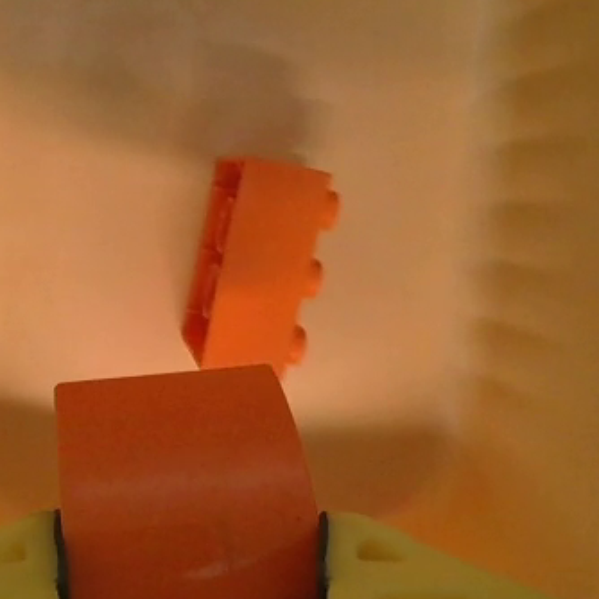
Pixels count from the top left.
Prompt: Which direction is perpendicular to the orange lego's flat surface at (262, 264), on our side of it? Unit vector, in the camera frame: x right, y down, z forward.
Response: (0.24, 0.20, -0.95)

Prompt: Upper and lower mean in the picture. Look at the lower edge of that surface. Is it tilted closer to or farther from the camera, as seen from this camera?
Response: Farther from the camera

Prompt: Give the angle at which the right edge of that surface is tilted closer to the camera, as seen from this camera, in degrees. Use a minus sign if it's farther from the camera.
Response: -11

